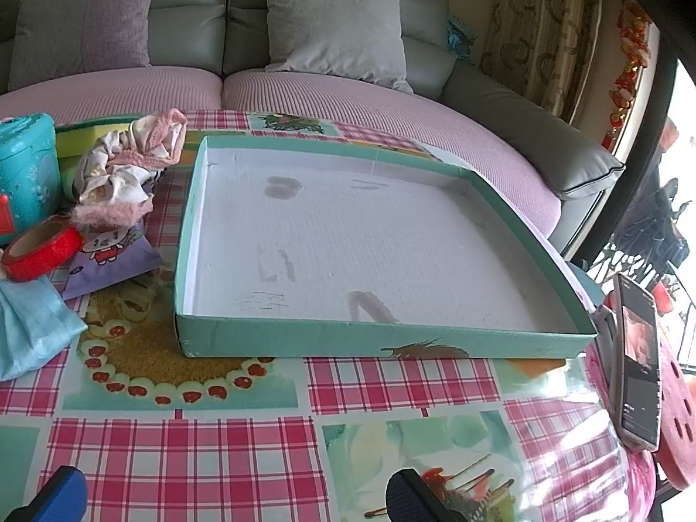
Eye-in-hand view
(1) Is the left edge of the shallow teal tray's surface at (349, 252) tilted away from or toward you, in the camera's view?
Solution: toward me
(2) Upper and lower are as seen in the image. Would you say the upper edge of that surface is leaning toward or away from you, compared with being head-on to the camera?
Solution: away from me
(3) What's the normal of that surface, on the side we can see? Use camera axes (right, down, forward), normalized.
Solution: x=0.24, y=-0.76, z=-0.60
